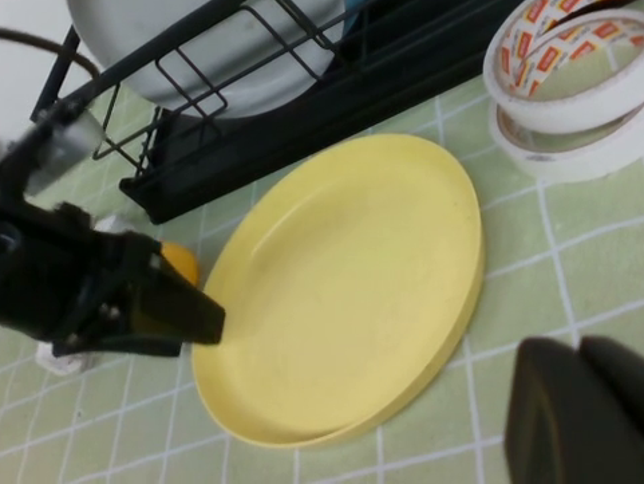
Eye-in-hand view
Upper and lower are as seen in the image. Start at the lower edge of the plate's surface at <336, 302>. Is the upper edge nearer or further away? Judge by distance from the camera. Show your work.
Normal (right, down, forward): (-0.58, -0.50, -0.64)
Result: Further away
